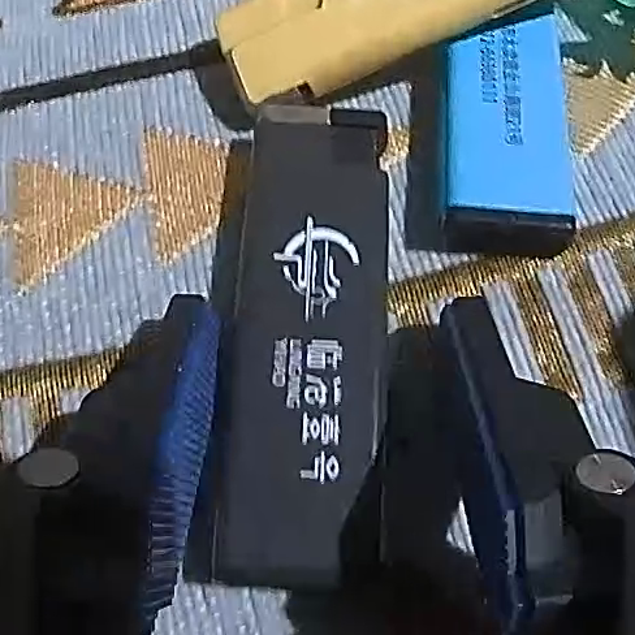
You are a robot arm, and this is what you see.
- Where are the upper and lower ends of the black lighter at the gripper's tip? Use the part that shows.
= 329,105 and 279,591
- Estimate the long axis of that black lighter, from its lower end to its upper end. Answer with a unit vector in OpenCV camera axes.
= [0.09, -0.95, 0.29]
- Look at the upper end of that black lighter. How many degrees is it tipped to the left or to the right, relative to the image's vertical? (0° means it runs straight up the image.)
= 6° to the right.
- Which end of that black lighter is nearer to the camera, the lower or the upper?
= The lower end.
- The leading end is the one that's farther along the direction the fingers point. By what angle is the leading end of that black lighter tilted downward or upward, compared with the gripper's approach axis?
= 43° upward.
